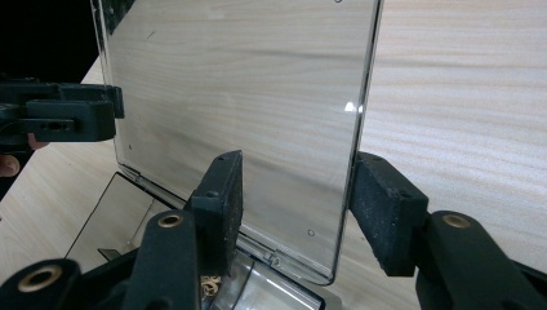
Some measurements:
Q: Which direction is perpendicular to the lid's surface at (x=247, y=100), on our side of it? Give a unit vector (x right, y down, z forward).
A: [-0.43, -0.41, -0.80]
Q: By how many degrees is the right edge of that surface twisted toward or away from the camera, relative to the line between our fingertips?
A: toward by 26 deg
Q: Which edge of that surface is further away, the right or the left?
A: left
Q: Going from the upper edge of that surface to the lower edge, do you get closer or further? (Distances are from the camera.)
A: closer
